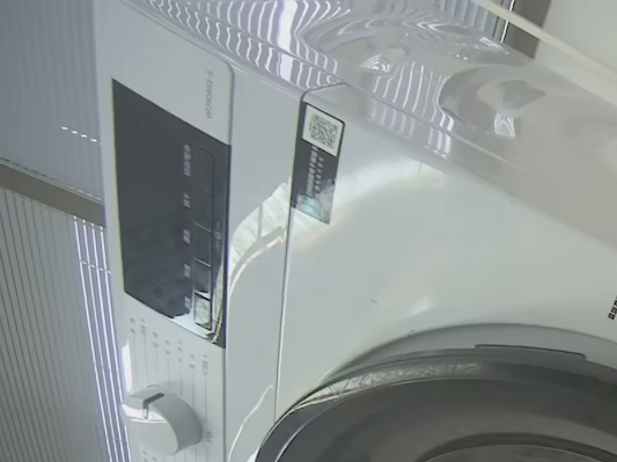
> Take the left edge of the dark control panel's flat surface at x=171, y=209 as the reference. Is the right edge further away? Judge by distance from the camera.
No.
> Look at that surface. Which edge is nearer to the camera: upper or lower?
The upper edge.
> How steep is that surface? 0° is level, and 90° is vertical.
83 degrees.
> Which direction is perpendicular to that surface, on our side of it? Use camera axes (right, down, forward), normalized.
(-0.59, 0.29, -0.76)
